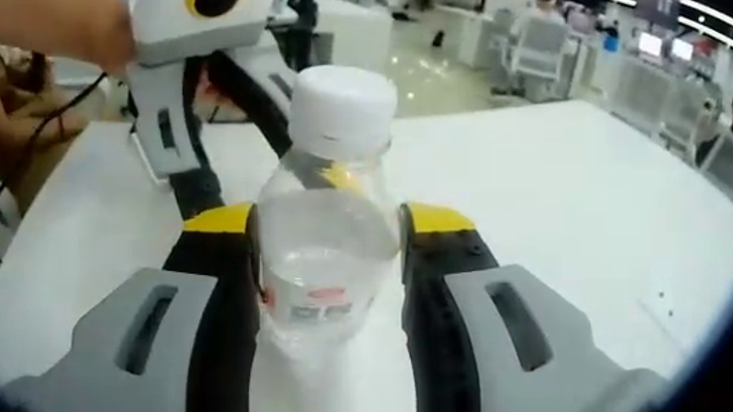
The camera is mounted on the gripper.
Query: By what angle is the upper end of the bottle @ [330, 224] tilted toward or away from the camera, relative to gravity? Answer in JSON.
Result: {"direction": "away", "degrees": 16}
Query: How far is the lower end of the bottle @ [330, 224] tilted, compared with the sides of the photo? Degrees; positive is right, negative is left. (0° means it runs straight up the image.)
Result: -6
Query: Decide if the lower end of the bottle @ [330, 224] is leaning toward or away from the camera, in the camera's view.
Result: Away.
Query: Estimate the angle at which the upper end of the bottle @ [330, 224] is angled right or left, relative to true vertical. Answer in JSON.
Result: {"direction": "left", "degrees": 3}
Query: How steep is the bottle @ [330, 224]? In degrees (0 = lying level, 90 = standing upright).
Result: 74°.
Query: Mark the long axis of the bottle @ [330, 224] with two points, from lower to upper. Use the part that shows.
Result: [312, 376] and [345, 67]
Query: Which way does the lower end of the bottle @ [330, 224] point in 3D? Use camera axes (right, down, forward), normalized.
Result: x=-0.12, y=0.88, z=0.45
